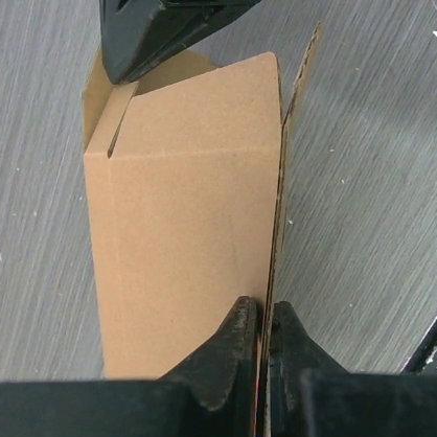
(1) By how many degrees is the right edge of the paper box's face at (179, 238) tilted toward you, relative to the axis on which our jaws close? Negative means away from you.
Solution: 23
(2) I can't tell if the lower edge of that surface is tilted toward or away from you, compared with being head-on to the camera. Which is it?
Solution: Away
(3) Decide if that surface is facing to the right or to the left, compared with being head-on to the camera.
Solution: Left
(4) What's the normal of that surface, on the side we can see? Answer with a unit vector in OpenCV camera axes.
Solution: [-0.49, 0.08, -0.87]
